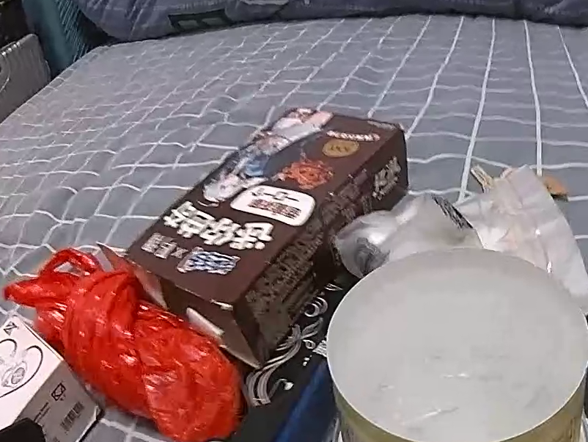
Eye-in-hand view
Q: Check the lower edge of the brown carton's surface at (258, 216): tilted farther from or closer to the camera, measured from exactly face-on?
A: Closer
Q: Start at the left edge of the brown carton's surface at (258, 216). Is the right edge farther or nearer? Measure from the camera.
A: Nearer
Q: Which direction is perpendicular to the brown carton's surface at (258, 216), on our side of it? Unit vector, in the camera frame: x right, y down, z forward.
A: [-0.26, -0.76, -0.59]
